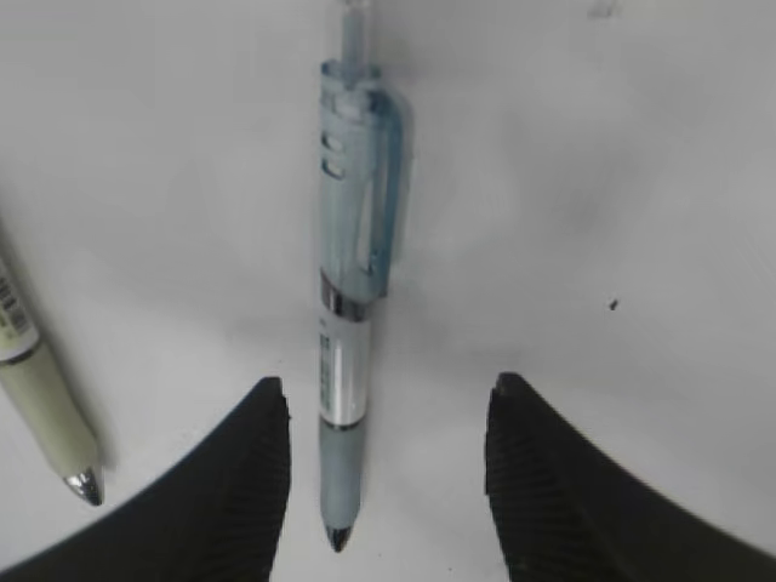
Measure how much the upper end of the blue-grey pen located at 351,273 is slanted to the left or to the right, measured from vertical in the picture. right by 3°
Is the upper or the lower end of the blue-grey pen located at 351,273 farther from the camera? lower
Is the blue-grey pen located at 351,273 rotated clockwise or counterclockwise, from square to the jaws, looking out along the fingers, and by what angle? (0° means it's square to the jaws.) CW by 4°
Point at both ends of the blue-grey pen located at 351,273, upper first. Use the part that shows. 365,0 and 336,551
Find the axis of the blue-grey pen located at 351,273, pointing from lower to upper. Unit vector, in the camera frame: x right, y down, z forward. x=0.07, y=-0.86, z=-0.50
